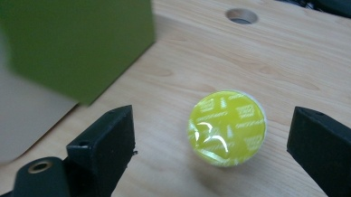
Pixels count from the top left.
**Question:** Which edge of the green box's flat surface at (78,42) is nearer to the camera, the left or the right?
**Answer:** Left.

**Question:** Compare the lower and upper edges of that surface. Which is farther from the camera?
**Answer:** Lower.

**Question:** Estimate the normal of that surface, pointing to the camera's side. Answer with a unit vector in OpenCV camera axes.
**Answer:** (0.88, 0.34, -0.34)

